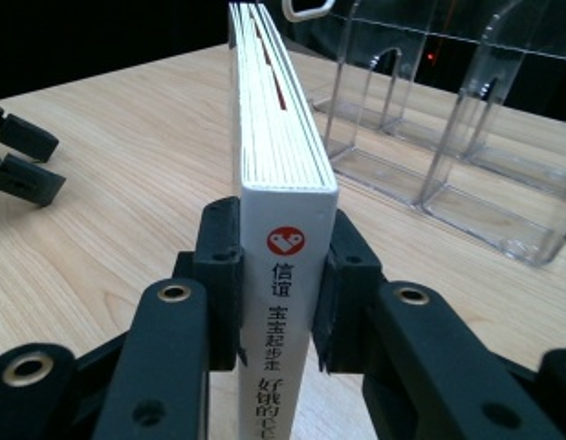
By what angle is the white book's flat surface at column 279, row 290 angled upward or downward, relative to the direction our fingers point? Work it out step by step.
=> Normal (right, down, forward): x=0.11, y=0.51, z=-0.85
Fingers: x=-0.11, y=-0.31, z=0.94
Result: 13 deg downward.
